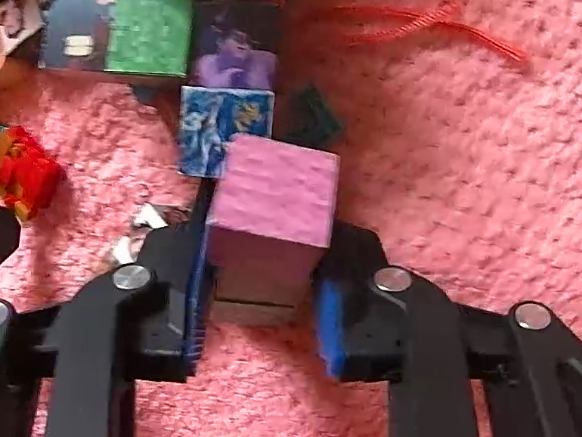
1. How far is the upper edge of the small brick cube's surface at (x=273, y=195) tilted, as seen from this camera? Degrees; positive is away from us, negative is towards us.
21
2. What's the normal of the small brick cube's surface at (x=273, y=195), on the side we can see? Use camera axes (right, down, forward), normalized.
(0.17, -0.31, -0.94)
